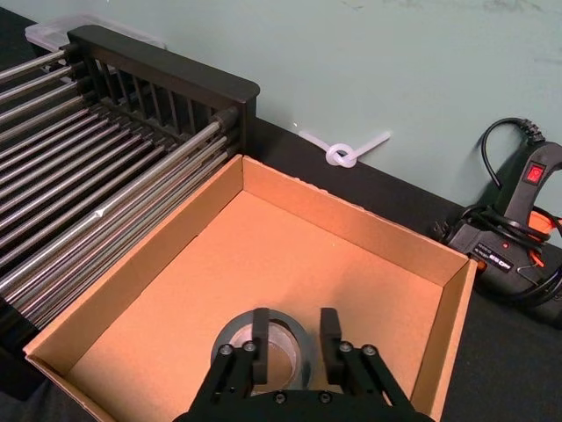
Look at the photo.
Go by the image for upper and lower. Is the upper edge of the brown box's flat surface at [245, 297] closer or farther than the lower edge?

Farther

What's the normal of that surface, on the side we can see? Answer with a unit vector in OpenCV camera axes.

x=0.05, y=-0.67, z=-0.74

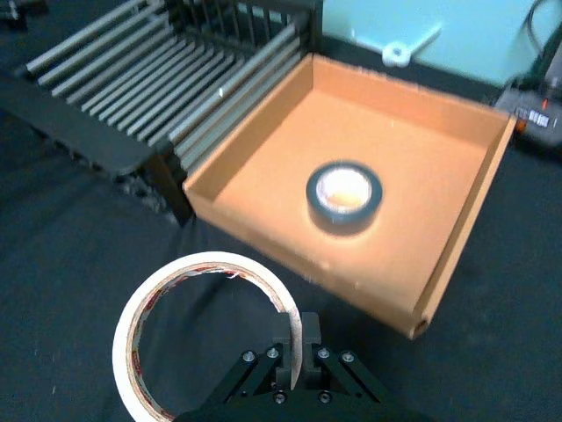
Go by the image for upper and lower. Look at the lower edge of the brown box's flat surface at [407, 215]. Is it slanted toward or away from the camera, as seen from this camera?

Toward the camera

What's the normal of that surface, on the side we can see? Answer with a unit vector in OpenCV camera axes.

x=-0.09, y=-0.56, z=-0.83

